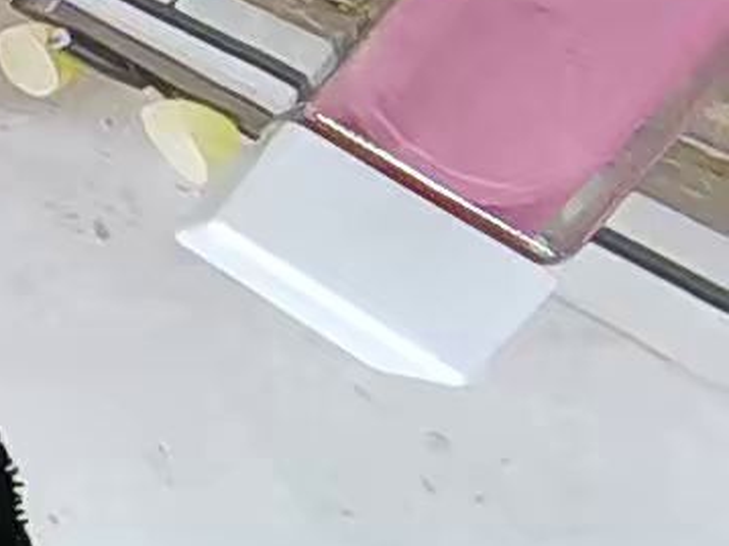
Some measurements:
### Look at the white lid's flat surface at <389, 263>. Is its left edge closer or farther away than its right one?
Closer

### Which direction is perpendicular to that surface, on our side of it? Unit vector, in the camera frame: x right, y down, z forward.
(0.43, -0.03, -0.90)

